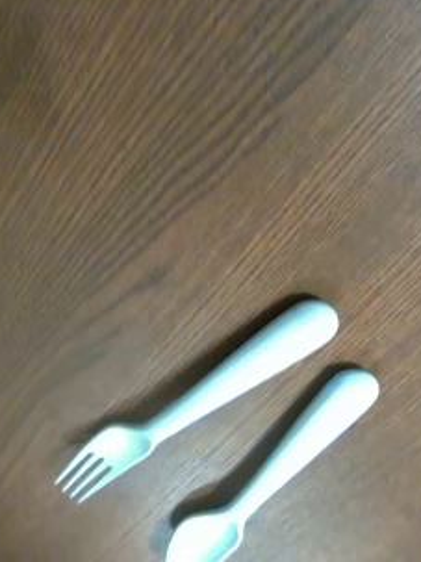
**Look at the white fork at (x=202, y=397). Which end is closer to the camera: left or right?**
right

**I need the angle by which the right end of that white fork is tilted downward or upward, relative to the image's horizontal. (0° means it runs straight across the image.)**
33 degrees up

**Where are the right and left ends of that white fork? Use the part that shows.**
(x=335, y=311) and (x=59, y=488)

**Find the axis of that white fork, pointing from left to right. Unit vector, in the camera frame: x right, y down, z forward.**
x=0.73, y=-0.54, z=-0.41

